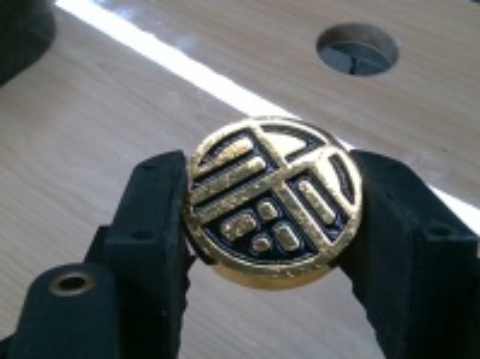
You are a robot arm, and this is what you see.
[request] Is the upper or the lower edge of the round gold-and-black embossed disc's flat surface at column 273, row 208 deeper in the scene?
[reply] upper
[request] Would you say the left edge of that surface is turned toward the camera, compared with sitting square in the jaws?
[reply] no
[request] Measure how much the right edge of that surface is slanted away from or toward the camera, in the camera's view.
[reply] toward by 4°
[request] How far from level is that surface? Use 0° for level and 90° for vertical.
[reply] 9°
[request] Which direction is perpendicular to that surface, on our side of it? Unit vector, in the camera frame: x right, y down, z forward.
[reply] [-0.12, -0.51, -0.85]
